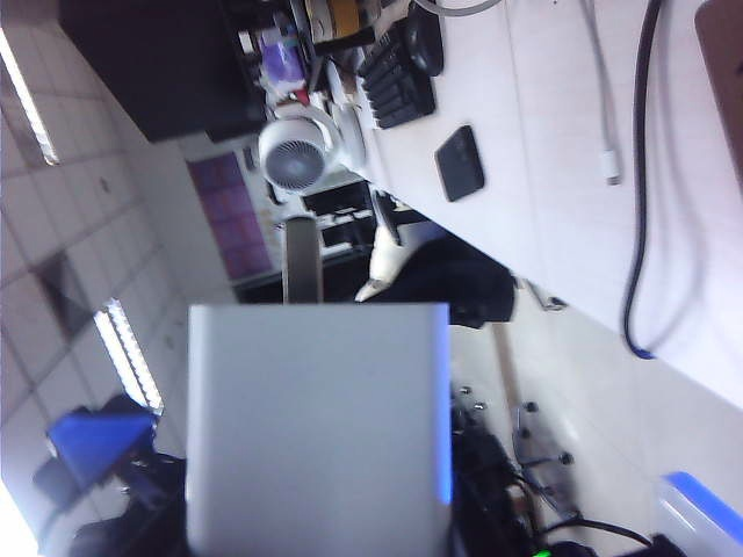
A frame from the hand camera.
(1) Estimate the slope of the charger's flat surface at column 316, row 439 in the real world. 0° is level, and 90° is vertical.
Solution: 86°
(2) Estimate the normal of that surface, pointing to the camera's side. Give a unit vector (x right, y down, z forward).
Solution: x=0.02, y=-0.02, z=-1.00
